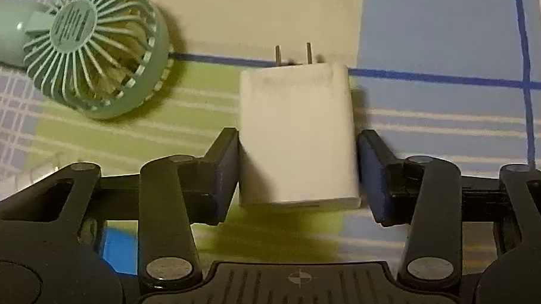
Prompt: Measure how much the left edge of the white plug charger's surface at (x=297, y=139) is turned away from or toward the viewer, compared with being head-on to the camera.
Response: 6° away

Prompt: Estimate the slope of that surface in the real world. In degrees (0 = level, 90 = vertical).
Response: 0°

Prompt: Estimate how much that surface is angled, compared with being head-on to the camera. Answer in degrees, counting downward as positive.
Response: -16

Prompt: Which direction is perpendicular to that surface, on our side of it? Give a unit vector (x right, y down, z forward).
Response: (-0.15, -0.24, -0.96)

